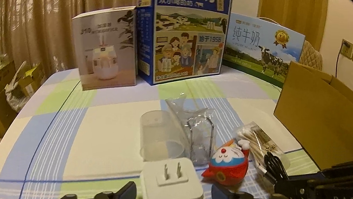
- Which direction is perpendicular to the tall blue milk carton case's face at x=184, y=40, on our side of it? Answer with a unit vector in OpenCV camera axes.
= [0.52, 0.44, -0.73]
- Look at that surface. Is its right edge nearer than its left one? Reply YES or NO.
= NO
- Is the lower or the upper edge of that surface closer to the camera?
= the upper edge
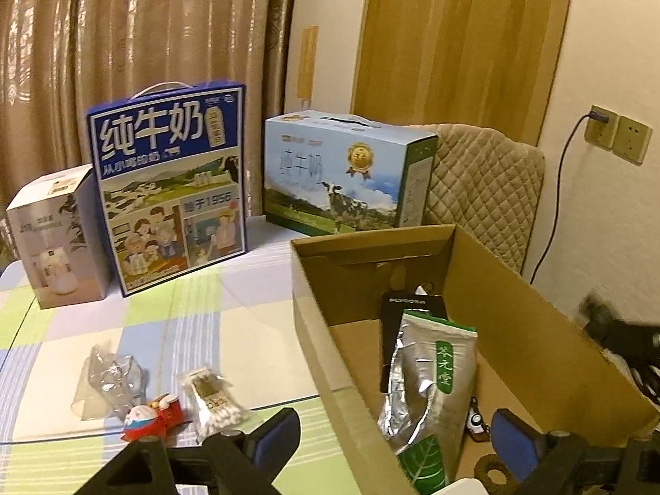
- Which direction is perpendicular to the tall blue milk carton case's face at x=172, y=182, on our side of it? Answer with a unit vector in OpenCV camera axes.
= [0.57, 0.42, -0.71]
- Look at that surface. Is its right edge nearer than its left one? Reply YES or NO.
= NO
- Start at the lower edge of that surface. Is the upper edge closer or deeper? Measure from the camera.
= closer
